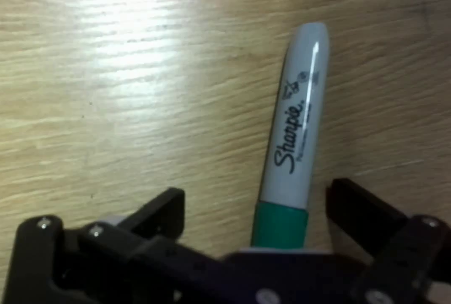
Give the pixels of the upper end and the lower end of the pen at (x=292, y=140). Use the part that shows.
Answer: (x=310, y=22) and (x=275, y=251)
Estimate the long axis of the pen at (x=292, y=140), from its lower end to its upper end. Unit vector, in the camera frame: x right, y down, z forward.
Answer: [0.17, -0.98, 0.12]
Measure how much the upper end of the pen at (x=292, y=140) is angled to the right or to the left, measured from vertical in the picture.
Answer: 9 degrees right
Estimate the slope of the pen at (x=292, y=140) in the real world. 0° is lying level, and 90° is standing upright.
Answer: 1 degree
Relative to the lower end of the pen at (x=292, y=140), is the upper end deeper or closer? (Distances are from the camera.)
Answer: Deeper
